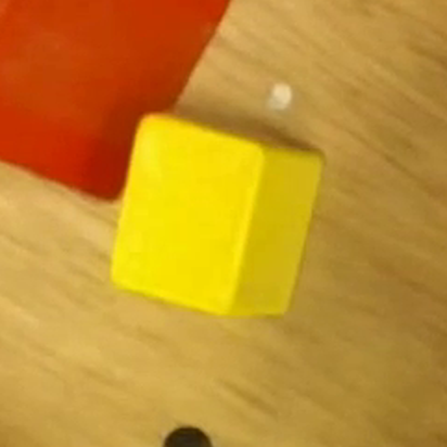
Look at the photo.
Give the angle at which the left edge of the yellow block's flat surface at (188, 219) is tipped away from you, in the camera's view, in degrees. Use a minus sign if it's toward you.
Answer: 6
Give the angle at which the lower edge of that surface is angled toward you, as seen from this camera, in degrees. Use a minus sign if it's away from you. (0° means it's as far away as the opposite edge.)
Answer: -5
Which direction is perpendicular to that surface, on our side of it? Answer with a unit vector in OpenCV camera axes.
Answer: (-0.08, 0.10, -0.99)
